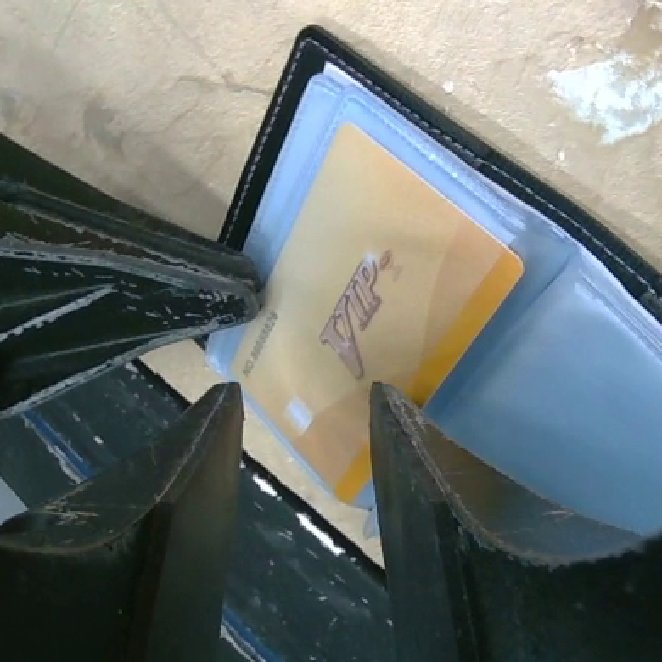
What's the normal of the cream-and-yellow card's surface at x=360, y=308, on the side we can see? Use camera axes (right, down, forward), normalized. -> (-0.63, 0.19, -0.75)
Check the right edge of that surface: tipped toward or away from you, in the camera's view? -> toward
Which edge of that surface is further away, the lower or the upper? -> lower
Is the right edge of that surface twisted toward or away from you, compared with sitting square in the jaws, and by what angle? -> 41° toward
